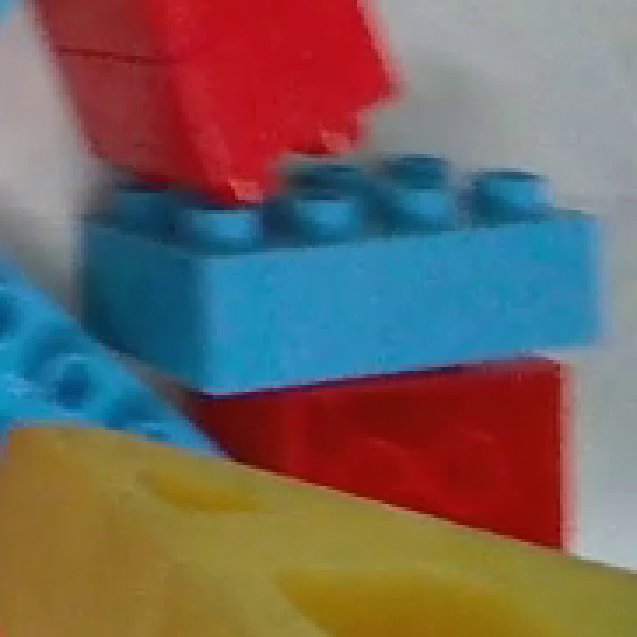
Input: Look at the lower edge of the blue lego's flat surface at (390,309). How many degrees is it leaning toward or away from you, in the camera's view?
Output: away by 15 degrees
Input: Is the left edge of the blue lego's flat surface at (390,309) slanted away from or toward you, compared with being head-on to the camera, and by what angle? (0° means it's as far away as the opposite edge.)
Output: toward by 42 degrees
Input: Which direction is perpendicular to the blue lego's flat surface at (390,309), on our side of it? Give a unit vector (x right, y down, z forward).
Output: [0.63, 0.20, -0.75]
